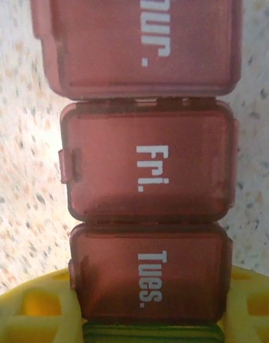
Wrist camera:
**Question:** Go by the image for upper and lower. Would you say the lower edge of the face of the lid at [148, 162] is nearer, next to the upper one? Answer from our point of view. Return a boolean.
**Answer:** False

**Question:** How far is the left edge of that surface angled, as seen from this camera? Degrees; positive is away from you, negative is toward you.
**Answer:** 4

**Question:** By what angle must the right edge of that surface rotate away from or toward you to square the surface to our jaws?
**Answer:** Turn it 3° away from me

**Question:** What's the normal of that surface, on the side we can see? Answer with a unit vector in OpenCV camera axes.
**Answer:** [-0.11, 0.20, -0.97]

